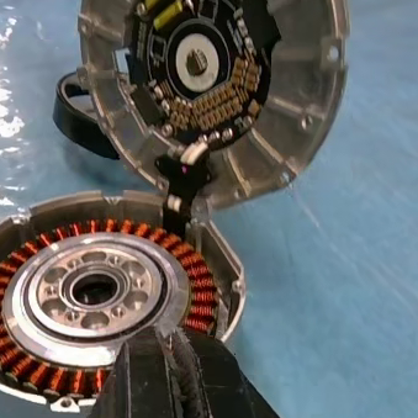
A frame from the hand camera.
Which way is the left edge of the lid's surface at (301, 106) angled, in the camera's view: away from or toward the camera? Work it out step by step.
Normal (right, down, forward): (-0.57, 0.27, -0.78)
Result: away
